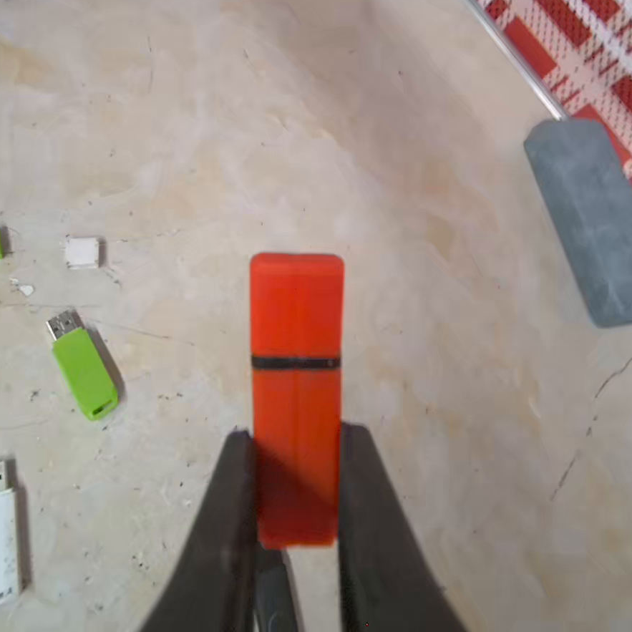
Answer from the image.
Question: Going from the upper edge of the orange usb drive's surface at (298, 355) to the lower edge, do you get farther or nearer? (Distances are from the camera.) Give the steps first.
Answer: Normal (right, down, forward): (0.04, 0.34, -0.94)
Result: farther

